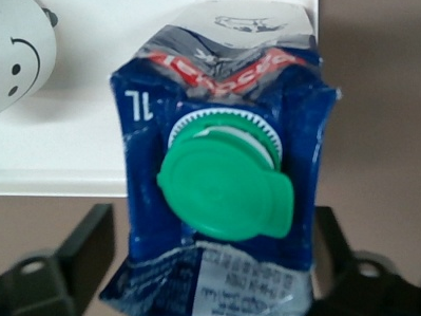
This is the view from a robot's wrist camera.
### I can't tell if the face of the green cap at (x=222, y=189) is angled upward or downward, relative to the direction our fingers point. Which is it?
downward

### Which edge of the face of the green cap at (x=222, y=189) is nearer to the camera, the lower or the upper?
the upper edge

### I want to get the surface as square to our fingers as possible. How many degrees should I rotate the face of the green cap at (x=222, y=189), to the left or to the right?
turn it 10 degrees to the right

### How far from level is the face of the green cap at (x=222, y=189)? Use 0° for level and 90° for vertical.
5 degrees

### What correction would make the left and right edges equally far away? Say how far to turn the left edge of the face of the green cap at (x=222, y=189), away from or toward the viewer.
turn it 14 degrees toward the viewer

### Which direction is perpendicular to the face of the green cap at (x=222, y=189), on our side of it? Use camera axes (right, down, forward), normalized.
x=-0.22, y=0.47, z=-0.85

